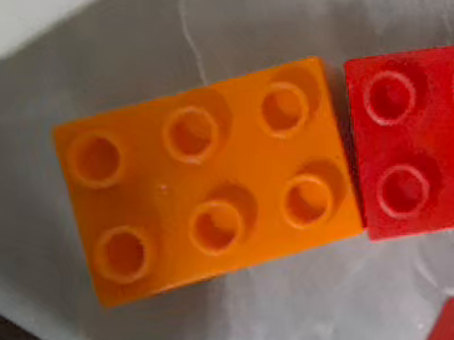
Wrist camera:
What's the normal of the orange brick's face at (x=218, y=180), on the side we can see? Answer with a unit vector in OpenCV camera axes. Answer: [-0.23, -0.01, -0.97]
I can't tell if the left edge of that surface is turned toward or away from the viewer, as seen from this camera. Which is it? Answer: Away from the viewer
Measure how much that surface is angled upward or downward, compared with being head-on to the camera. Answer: 0°
